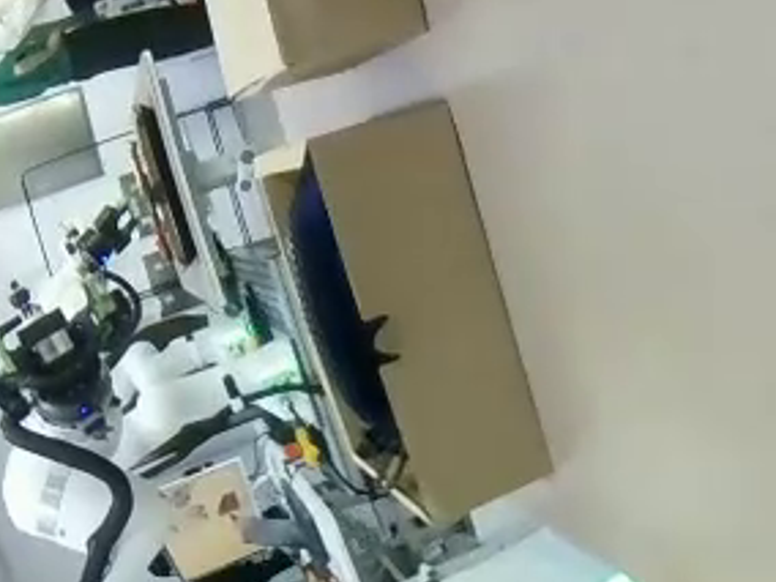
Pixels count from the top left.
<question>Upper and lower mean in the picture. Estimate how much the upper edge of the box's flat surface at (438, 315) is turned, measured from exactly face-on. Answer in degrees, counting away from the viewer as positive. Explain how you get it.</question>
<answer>Normal (right, down, forward): [0.29, 0.08, -0.96]
Result: -6</answer>
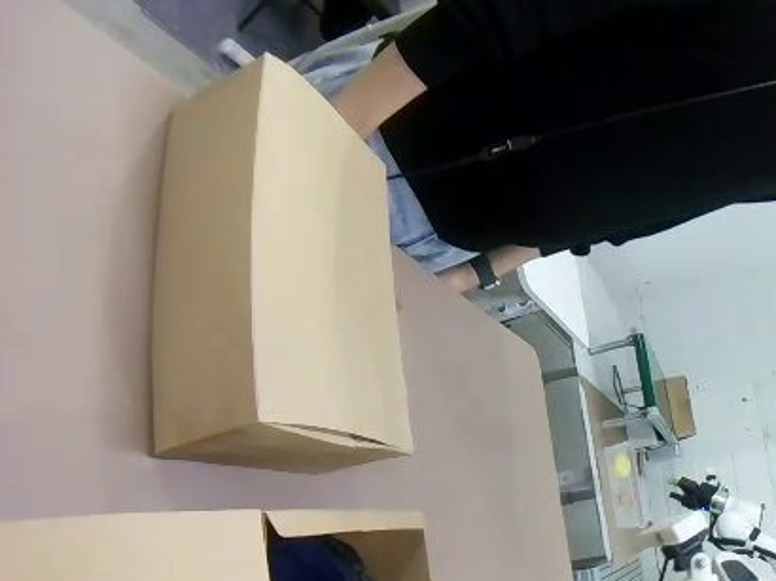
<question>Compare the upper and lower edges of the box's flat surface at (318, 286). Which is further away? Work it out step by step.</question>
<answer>Normal (right, down, forward): [0.87, -0.26, -0.41]
Result: upper</answer>
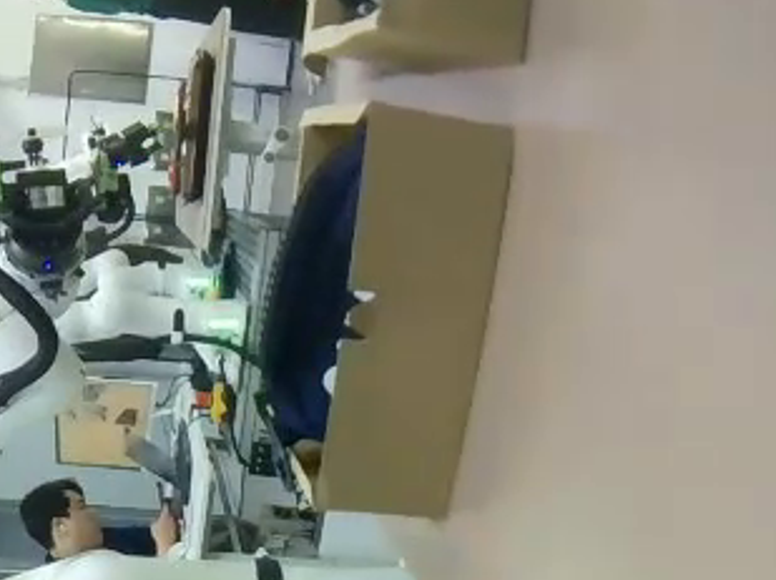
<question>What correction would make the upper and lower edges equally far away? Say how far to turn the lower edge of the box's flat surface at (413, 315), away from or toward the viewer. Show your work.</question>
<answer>Normal (right, down, forward): [0.27, 0.17, -0.95]
Result: turn it 12° toward the viewer</answer>
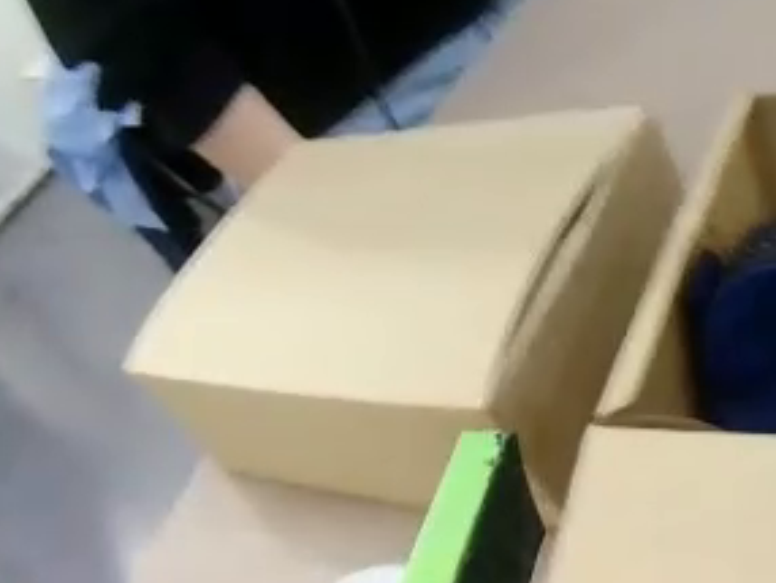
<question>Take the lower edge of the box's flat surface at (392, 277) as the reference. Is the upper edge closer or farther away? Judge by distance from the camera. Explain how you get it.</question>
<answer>Normal (right, down, forward): [-0.49, -0.69, -0.54]
Result: farther away</answer>
